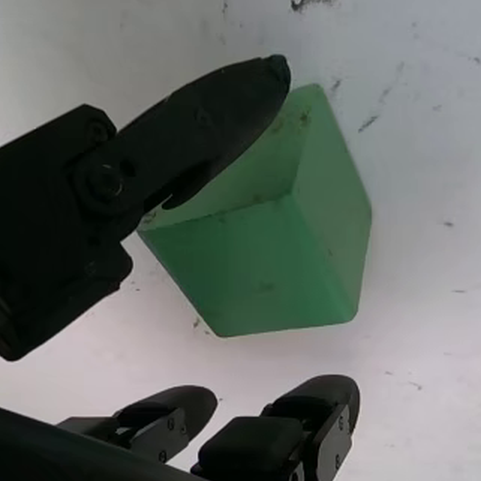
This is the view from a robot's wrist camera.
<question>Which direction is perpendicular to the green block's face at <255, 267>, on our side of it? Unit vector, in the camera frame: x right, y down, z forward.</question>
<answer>[-0.21, 0.68, -0.70]</answer>
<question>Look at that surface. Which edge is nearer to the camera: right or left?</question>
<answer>the right edge</answer>
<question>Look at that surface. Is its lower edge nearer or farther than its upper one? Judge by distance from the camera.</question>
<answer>farther</answer>
